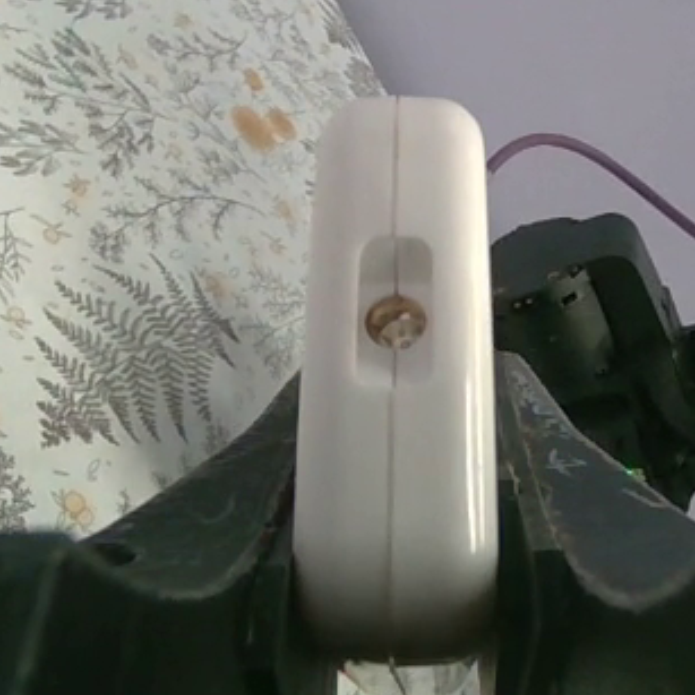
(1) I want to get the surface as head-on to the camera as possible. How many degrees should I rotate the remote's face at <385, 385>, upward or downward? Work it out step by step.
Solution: Normal (right, down, forward): x=-0.05, y=-0.19, z=-0.98
Result: Turn it down by 9 degrees.
